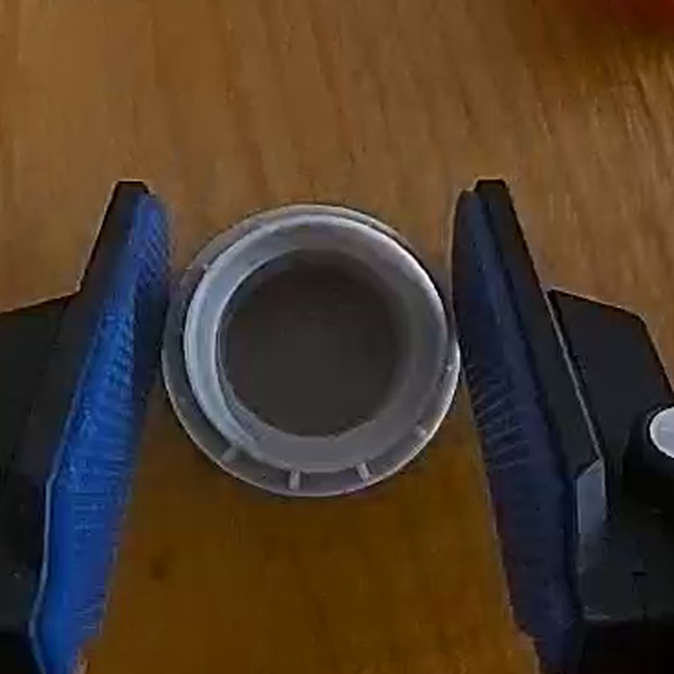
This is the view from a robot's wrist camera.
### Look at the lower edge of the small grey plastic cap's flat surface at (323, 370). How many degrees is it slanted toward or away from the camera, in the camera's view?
away by 2°

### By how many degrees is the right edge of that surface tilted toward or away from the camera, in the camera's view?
toward by 5°

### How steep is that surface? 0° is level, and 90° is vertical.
13°

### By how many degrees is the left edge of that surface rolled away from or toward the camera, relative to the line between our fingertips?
away by 6°

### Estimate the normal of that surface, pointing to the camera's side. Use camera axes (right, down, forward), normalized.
(-0.07, 0.01, -1.00)

